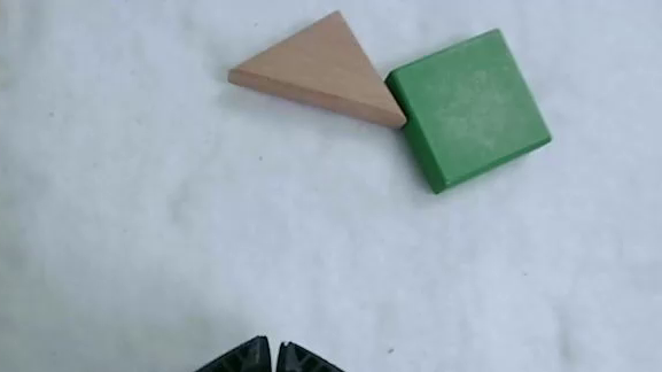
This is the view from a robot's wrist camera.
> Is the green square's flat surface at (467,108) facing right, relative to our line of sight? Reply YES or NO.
YES
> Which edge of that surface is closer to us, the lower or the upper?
lower
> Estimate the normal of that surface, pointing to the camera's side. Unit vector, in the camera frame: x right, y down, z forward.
x=0.16, y=-0.26, z=-0.95
